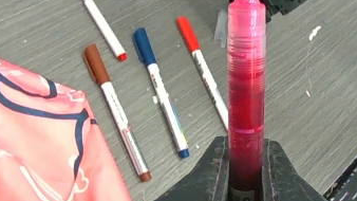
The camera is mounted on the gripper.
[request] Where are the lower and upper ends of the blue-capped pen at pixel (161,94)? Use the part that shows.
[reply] (186,157) and (137,29)
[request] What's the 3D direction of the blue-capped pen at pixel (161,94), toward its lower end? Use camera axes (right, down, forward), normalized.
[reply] x=0.35, y=0.90, z=-0.25
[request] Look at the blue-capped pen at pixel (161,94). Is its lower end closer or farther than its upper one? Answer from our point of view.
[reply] Closer.
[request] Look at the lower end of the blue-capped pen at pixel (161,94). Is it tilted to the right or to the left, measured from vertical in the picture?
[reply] To the right.
